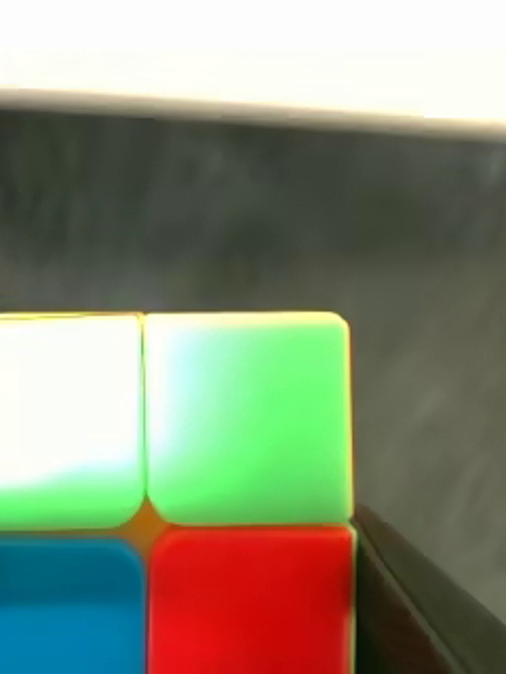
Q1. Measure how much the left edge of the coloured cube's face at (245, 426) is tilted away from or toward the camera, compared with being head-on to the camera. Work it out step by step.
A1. Normal (right, down, forward): x=0.18, y=-0.09, z=-0.98
Result: toward by 10°

